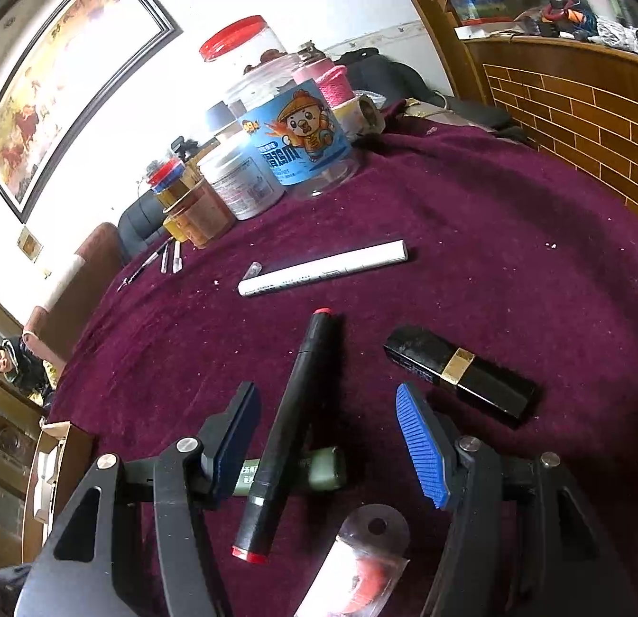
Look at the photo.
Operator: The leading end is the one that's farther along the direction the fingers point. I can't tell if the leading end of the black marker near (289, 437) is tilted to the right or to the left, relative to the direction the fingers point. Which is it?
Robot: right
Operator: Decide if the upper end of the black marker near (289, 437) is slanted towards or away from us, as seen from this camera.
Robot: away
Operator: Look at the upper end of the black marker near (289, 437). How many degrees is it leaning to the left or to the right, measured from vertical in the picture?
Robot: right by 19 degrees
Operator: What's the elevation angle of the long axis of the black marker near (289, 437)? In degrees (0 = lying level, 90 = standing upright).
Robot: 11 degrees
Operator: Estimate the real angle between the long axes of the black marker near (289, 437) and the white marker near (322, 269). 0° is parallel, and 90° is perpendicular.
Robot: 88 degrees
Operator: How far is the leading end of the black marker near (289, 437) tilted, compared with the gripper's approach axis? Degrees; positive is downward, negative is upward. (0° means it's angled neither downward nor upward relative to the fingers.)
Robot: -28
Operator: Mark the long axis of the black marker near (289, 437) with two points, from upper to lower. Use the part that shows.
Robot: (331, 310) and (246, 561)
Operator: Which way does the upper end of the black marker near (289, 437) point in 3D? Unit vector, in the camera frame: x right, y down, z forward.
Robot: [0.25, -0.65, 0.72]
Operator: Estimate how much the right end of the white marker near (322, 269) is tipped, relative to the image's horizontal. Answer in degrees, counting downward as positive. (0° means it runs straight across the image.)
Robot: -14
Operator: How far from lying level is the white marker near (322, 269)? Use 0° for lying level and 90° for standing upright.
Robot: 0 degrees
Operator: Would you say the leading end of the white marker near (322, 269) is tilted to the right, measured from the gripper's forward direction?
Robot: no
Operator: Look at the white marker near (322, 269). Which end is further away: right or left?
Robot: left
